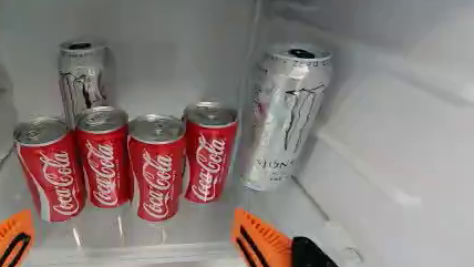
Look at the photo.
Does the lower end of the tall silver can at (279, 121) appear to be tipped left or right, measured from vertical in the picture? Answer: Left.
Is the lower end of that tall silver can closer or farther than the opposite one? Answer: Farther.
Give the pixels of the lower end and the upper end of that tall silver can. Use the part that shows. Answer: (257, 190) and (303, 43)
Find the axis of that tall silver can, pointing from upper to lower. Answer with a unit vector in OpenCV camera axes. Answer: (-0.17, 0.87, 0.46)
